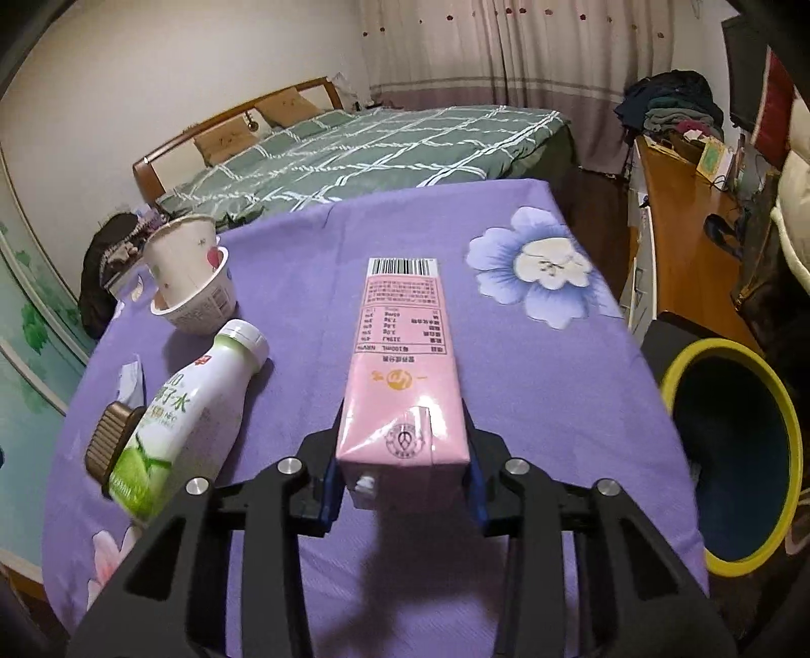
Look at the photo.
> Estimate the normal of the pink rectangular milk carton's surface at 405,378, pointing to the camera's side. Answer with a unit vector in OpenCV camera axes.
x=0.02, y=-0.75, z=-0.66
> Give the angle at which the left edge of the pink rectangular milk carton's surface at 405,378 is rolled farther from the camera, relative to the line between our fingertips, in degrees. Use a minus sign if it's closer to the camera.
-1
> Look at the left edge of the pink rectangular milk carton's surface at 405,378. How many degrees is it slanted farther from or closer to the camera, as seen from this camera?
2° closer to the camera.
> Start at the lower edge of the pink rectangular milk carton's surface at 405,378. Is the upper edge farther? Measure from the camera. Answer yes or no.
Yes.
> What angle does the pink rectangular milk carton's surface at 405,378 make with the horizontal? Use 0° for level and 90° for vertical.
14°.
